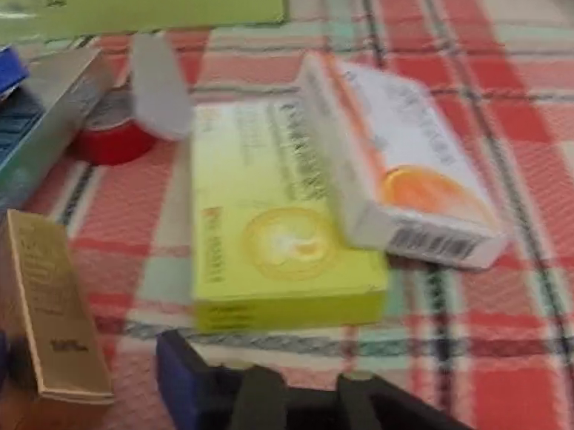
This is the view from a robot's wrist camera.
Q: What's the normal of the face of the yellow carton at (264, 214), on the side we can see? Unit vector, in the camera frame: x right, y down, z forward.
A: (0.04, -0.74, -0.67)
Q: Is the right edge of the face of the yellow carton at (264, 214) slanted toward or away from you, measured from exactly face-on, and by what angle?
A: away by 1°
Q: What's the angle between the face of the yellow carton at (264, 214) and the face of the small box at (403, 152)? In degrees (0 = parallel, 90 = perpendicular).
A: 19°
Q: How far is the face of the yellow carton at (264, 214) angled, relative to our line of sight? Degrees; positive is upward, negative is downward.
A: 48
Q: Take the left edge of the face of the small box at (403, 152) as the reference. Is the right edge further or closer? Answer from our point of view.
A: further
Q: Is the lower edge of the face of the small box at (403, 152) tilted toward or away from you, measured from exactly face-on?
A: toward
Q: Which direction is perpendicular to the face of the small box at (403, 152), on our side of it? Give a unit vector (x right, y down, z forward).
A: (0.37, -0.71, -0.60)
